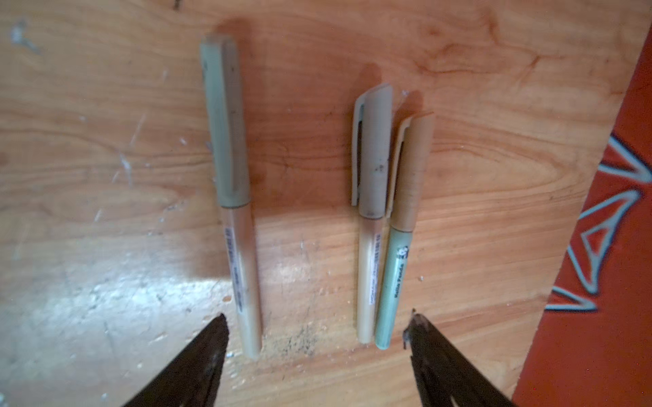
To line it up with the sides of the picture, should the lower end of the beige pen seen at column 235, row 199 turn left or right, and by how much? Turn it 7° left
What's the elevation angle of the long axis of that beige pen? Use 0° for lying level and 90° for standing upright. 2°
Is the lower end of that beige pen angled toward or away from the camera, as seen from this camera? Away from the camera
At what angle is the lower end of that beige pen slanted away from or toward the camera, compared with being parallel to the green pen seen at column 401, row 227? 2° away from the camera
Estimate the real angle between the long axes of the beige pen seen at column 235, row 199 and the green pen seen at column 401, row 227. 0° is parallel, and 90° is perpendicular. 4°
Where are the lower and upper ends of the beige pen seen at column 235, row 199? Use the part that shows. column 254, row 358 and column 215, row 34
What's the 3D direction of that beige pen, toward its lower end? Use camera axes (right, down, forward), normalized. (-0.02, 0.93, 0.37)
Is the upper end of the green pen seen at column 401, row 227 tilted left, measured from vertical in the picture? No
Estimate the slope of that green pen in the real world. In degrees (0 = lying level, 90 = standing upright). 0°
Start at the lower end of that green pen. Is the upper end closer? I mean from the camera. Yes
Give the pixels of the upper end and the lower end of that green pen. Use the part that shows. column 421, row 112 and column 381, row 349
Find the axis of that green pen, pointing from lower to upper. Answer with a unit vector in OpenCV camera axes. (0.07, -0.95, -0.31)
